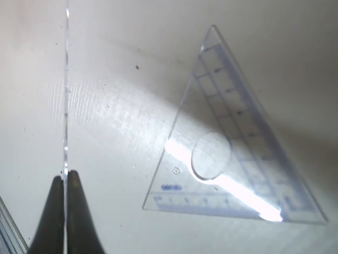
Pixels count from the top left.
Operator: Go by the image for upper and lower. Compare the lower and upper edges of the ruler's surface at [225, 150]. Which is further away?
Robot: The lower edge
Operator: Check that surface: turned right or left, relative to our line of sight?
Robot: Left
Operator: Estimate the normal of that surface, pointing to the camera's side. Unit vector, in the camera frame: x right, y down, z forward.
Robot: [-0.33, 0.35, -0.87]
